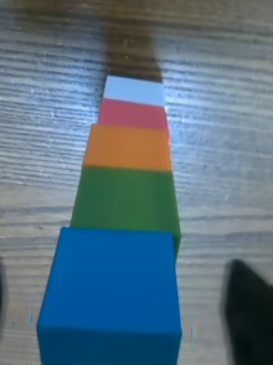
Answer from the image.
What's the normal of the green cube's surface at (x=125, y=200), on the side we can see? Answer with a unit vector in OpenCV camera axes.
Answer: (0.08, -0.78, -0.62)
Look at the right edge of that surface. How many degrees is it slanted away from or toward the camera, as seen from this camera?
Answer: 6 deg away
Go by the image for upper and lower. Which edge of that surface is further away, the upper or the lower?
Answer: Upper
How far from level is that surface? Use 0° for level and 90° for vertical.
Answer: 85 deg
